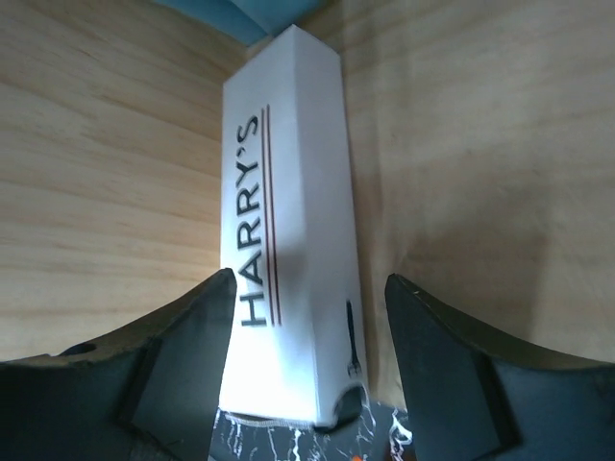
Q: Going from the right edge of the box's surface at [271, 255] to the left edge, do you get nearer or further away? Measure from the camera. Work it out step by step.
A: Normal (right, down, forward): [-0.67, -0.14, -0.73]
Result: further away
